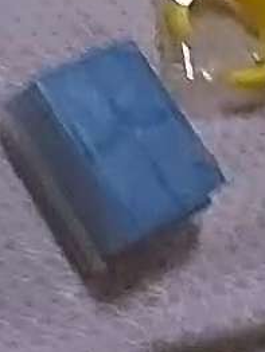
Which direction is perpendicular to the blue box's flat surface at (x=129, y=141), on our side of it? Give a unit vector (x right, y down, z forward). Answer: [0.35, -0.35, -0.87]
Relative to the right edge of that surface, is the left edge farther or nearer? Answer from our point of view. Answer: Nearer
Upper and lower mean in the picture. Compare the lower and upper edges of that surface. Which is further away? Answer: Upper
